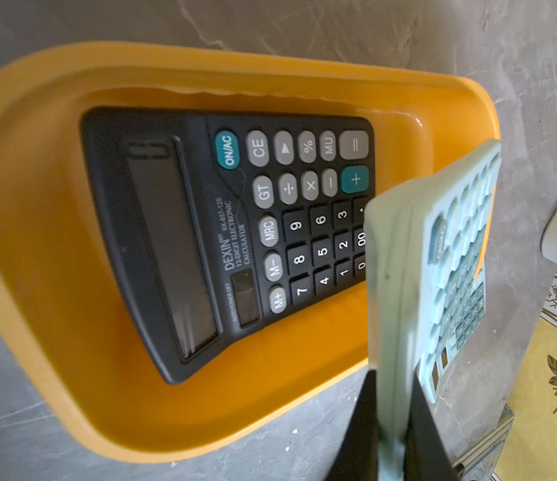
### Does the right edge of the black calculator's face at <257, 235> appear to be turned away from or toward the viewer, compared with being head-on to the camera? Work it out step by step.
Normal (right, down, forward): [0.40, 0.29, -0.87]
Result: Away from the viewer.

